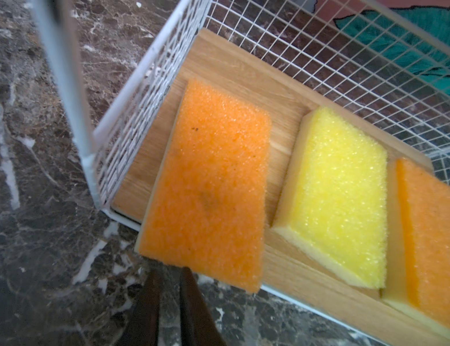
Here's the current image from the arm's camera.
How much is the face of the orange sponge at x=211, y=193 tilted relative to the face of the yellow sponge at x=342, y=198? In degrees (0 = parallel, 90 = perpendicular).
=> 1 degree
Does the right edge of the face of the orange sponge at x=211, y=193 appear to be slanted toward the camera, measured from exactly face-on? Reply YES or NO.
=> NO
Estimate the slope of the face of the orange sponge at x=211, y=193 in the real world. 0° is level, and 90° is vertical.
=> 1 degree
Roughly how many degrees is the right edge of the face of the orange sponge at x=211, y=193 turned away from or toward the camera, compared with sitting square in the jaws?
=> 13 degrees away from the camera
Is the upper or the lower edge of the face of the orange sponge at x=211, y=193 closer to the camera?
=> the lower edge
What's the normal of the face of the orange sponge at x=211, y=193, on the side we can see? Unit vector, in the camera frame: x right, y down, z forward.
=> [0.48, -0.34, -0.81]
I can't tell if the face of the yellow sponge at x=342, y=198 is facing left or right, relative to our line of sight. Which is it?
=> right
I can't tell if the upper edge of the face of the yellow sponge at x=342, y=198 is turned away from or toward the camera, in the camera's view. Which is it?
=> away from the camera
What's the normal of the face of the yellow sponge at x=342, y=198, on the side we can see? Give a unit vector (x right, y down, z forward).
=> [0.48, -0.33, -0.81]
